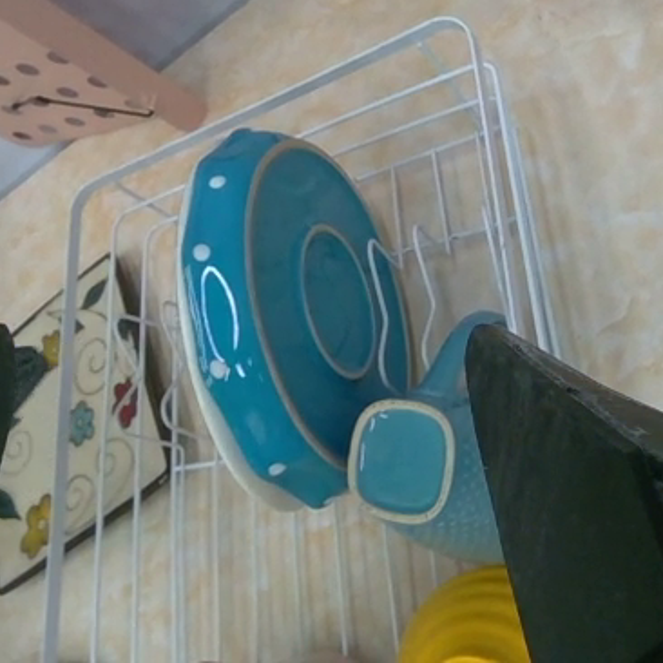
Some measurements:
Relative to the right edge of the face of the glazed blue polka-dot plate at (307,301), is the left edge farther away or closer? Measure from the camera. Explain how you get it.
Normal (right, down, forward): (0.86, -0.20, -0.46)
Result: Closer.
